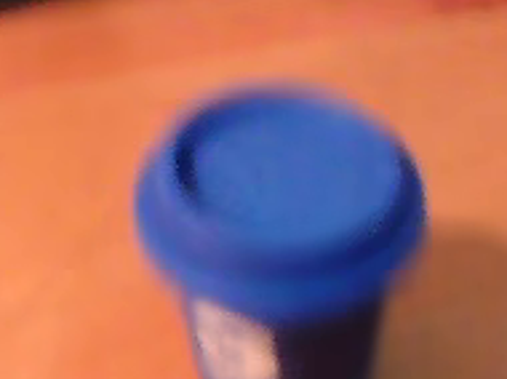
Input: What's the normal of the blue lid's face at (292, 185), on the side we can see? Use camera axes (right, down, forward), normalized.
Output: (-0.02, -0.70, -0.71)
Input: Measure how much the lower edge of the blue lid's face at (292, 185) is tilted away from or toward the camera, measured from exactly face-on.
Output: 45° toward the camera
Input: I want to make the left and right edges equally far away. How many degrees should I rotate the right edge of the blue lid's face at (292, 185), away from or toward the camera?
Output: 0°
